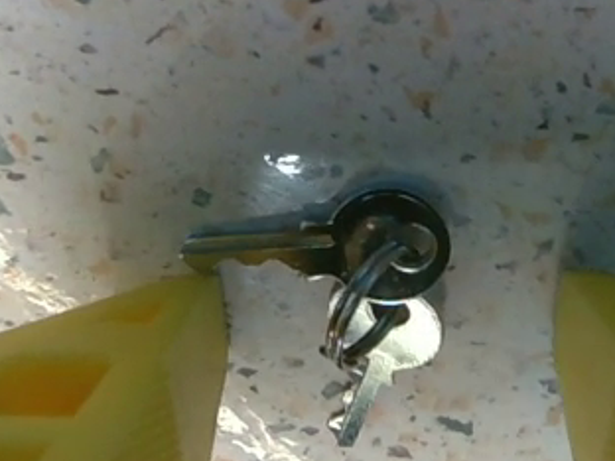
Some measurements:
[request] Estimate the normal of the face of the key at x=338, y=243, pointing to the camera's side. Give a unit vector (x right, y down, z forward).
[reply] [-0.11, 0.52, -0.85]
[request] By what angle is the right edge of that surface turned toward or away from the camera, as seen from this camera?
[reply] Toward by 5°
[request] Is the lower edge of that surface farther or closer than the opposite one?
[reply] Farther
